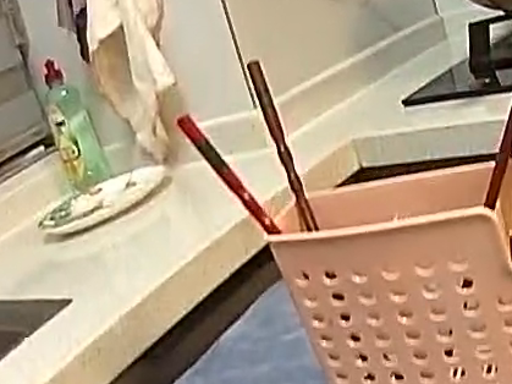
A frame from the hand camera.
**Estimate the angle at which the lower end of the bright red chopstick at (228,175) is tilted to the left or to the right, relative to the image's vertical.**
Right by 39 deg.

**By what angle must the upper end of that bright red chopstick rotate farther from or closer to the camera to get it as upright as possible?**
Turn it closer to the camera by 8 deg.

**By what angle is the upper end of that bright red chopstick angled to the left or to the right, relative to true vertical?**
Left by 20 deg.

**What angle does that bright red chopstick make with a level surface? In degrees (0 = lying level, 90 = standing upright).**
69 deg.

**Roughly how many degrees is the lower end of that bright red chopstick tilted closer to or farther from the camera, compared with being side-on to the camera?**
Farther by 6 deg.

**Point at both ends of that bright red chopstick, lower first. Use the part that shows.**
(277,235) and (179,115)

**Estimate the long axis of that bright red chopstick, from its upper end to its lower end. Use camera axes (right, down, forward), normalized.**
[0.64, 0.76, 0.14]

